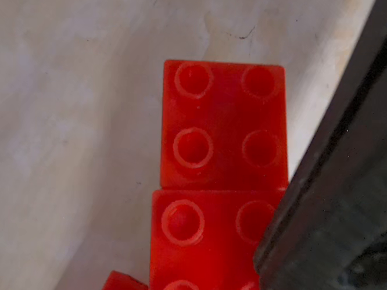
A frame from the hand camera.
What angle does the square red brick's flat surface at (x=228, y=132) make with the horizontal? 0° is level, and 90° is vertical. 2°
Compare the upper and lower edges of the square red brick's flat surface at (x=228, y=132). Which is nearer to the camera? lower
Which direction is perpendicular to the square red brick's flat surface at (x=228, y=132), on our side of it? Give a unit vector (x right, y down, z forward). x=0.02, y=-0.33, z=-0.94
